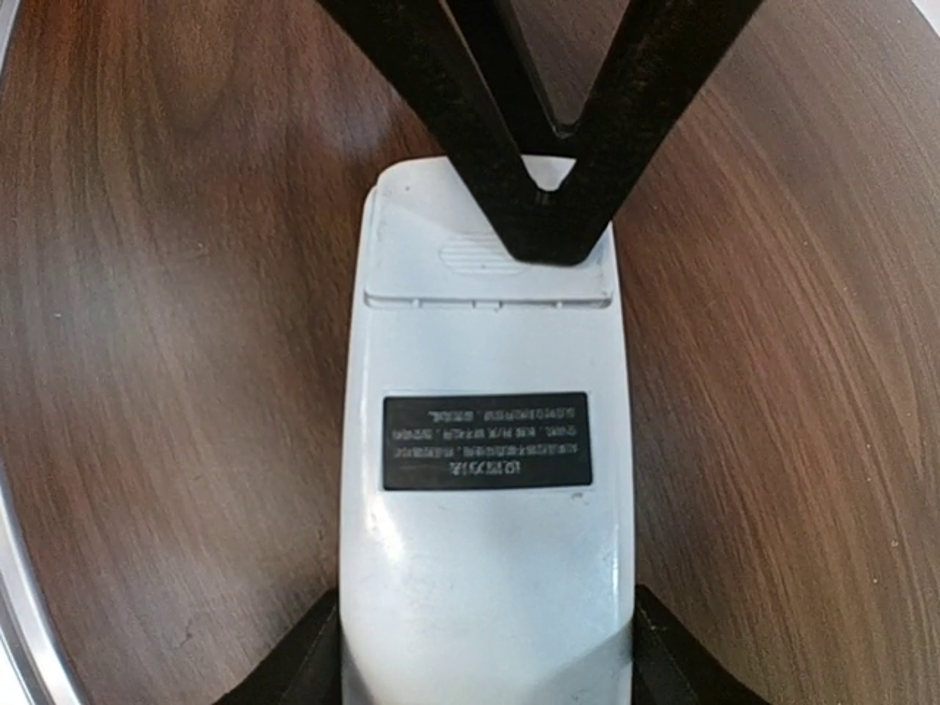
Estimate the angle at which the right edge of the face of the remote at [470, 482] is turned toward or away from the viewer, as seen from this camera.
1 deg away
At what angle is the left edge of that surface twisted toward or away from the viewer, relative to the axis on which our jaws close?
3 deg toward
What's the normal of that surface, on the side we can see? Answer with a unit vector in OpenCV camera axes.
x=0.01, y=-0.25, z=-0.97
